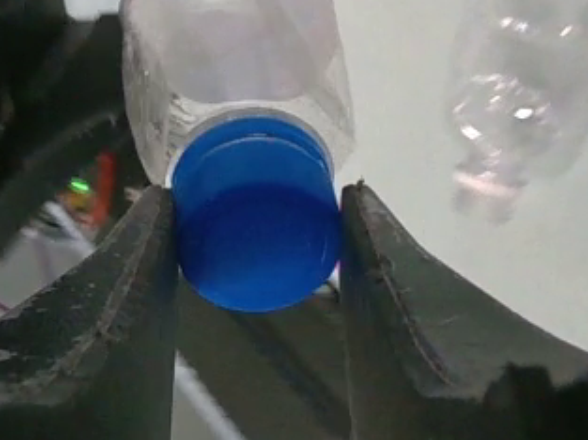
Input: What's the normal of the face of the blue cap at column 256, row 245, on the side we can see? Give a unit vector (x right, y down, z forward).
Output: x=0.05, y=0.52, z=-0.85
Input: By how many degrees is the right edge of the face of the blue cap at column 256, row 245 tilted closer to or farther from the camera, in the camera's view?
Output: 1 degree farther
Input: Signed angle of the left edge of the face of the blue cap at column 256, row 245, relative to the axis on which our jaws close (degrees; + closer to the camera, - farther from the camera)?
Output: 2
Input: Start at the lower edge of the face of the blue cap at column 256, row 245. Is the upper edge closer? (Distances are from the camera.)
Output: yes
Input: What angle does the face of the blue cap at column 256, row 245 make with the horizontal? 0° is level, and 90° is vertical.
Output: 47 degrees
